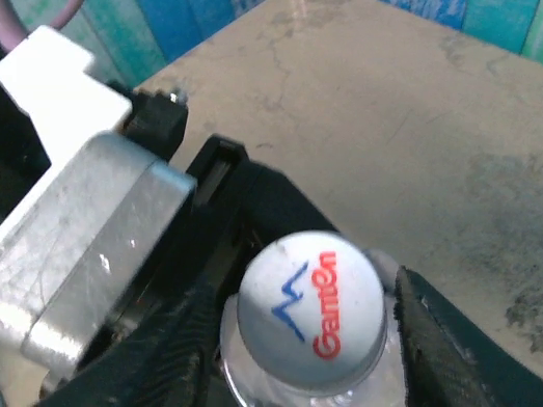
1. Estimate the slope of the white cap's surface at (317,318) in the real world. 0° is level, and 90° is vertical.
10°
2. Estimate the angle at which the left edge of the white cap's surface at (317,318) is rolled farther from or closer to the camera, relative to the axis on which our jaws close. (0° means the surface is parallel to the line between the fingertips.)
4° farther
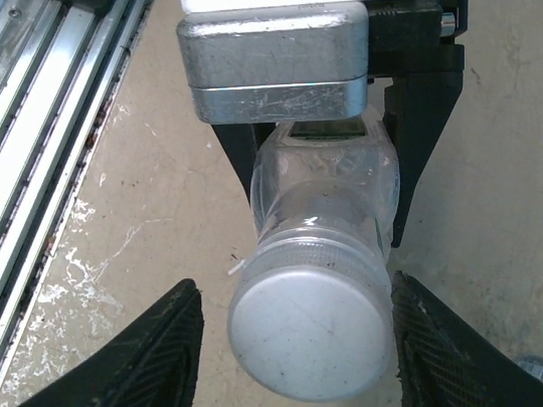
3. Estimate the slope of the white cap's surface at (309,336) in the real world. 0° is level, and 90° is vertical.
37°
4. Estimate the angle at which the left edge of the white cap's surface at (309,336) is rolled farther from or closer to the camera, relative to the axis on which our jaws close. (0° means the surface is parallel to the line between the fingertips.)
6° farther
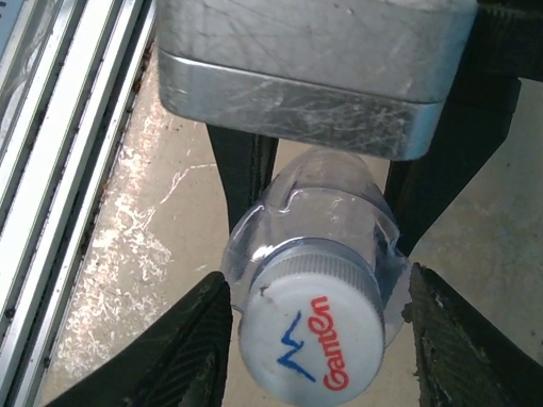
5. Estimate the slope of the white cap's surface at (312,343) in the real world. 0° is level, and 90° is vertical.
18°
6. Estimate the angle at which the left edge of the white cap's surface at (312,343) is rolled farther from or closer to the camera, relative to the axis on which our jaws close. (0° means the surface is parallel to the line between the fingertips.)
2° farther
